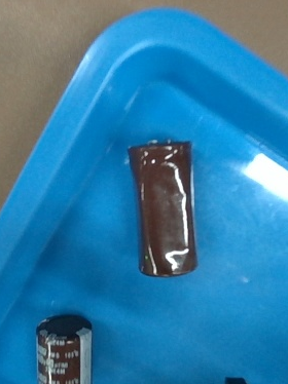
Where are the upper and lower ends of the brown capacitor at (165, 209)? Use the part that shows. (159, 141) and (170, 276)
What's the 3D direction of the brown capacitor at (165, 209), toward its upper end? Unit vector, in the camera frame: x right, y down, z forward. [-0.09, -0.99, -0.10]
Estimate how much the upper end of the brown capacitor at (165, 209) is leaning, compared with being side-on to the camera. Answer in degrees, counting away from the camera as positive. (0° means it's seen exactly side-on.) -8
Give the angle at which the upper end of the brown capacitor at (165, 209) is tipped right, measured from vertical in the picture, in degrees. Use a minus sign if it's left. -5
